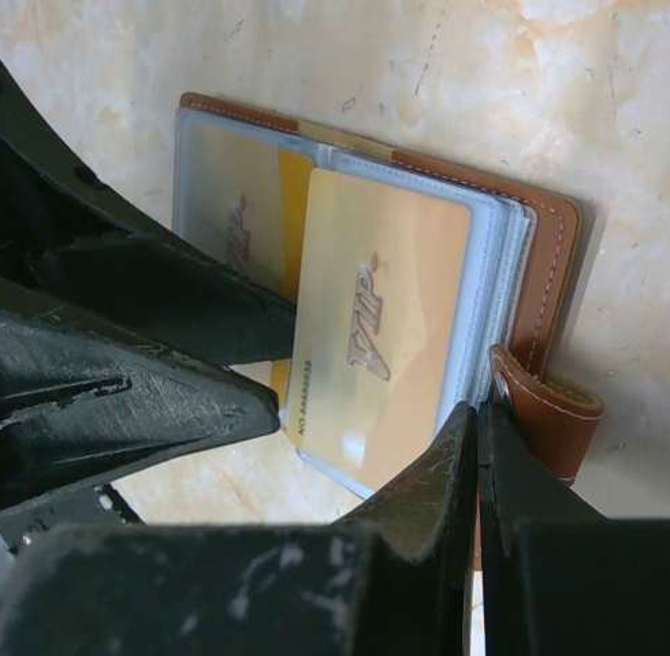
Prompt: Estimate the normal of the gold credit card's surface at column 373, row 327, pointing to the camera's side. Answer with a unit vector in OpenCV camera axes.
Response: (-0.72, 0.15, -0.68)

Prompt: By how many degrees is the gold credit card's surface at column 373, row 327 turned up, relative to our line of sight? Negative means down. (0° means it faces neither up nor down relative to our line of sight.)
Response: -12

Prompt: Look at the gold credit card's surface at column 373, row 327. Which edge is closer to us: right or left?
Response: Right

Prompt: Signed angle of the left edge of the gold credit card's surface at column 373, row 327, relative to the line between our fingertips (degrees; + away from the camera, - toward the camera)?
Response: 32

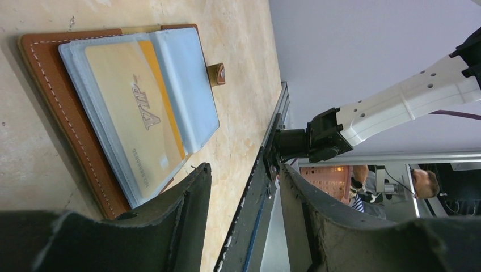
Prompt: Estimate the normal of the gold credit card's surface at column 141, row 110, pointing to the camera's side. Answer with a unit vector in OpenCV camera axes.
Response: (0.95, -0.07, -0.32)

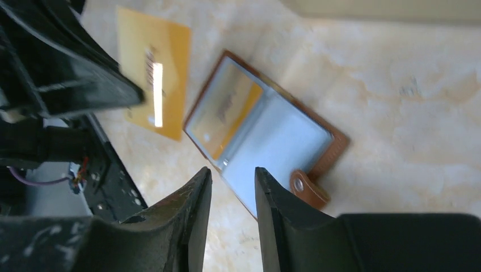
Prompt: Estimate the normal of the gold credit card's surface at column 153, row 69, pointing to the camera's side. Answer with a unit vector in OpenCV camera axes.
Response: (-0.30, 0.49, -0.82)

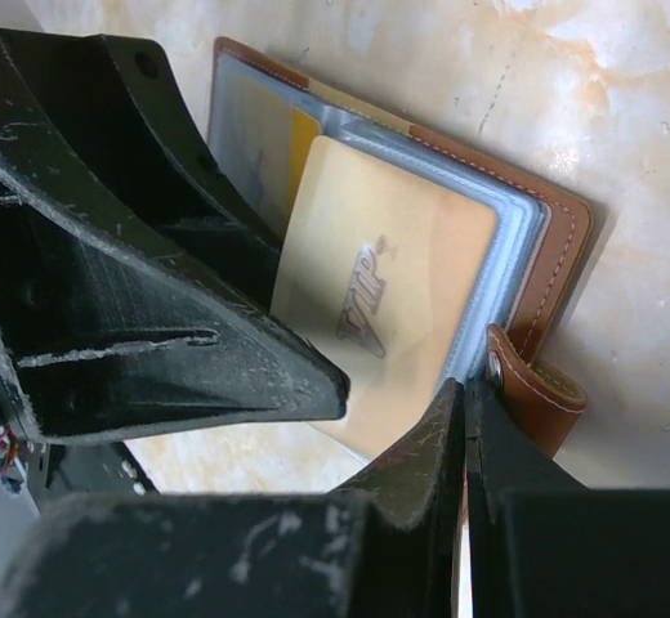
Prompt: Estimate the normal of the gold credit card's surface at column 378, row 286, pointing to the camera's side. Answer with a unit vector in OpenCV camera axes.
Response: (-0.56, 0.25, -0.79)

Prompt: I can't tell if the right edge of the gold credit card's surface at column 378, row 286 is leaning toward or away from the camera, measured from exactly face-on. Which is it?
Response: Toward

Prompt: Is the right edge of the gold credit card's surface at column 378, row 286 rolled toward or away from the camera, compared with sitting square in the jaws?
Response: Toward

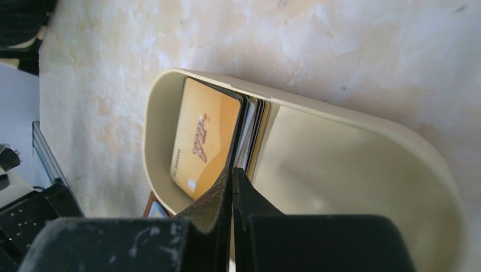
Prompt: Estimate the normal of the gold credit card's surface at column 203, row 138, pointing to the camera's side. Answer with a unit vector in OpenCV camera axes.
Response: (-0.63, 0.13, -0.76)

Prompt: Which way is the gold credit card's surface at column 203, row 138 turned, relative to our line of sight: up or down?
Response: Down

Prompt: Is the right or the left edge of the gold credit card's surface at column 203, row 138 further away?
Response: Left

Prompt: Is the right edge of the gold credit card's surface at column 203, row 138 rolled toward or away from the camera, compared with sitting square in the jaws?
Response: Toward

